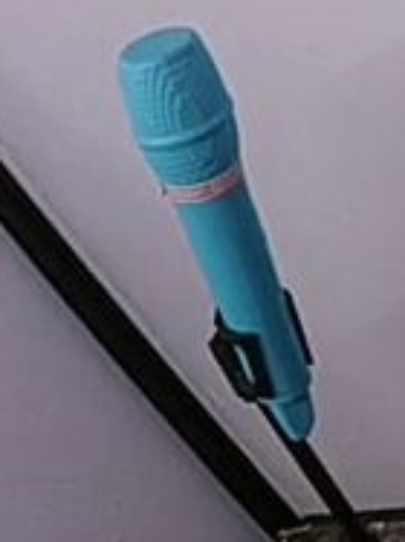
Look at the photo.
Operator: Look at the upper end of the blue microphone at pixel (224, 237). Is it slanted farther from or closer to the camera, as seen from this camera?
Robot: closer
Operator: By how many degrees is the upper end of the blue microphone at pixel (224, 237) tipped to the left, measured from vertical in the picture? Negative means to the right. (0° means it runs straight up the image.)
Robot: 20
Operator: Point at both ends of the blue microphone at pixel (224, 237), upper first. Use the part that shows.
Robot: (152, 33) and (298, 440)
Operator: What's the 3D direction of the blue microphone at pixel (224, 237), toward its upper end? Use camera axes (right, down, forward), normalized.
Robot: [-0.30, -0.77, -0.57]
